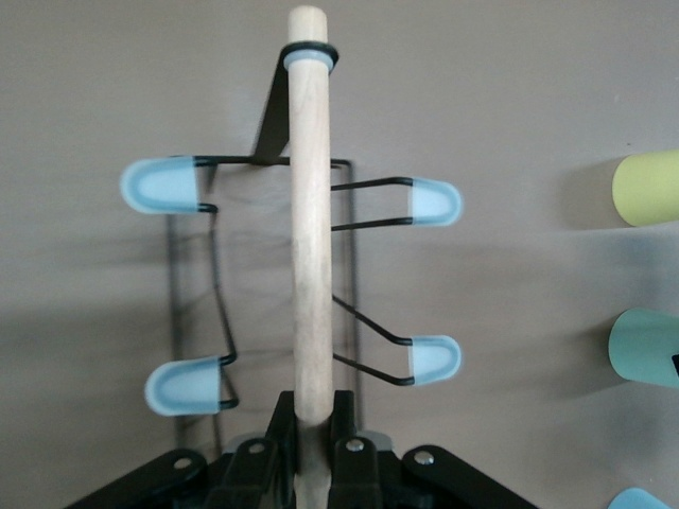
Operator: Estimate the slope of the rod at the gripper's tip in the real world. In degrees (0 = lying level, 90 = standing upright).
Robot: 2°
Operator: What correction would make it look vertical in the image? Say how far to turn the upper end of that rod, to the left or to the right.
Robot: turn it to the right by 1°
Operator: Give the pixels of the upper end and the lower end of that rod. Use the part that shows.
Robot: 310,58 and 314,508
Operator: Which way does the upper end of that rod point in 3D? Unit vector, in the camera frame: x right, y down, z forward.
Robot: [0.00, -1.00, -0.05]
